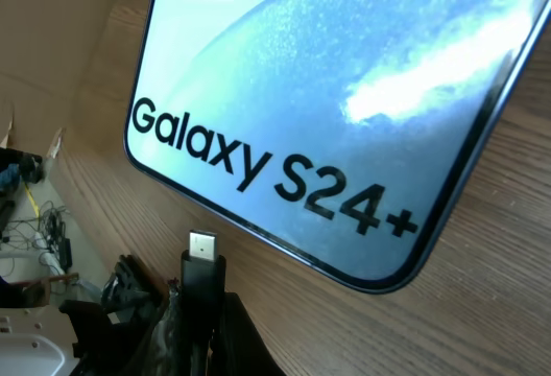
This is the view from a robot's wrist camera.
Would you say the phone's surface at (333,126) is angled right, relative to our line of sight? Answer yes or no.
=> no
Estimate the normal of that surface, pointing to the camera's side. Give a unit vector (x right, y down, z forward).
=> x=-0.43, y=0.03, z=-0.90
